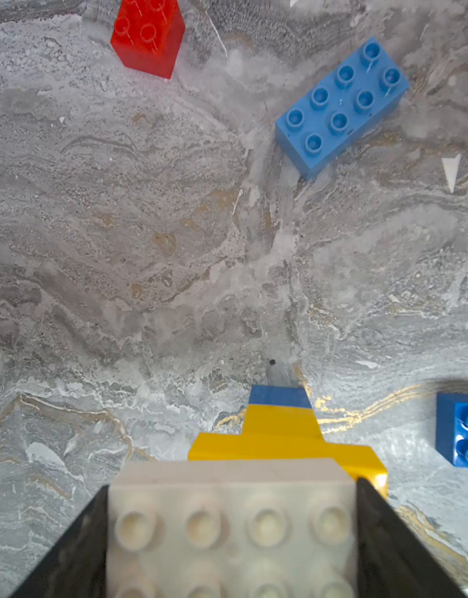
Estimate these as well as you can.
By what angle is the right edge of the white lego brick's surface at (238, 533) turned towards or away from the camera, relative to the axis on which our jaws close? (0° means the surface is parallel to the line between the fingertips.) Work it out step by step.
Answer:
Normal (right, down, forward): x=0.02, y=-0.15, z=-0.99
Line between the fingertips: x=1.00, y=0.00, z=0.00
Result: 1° away from the camera
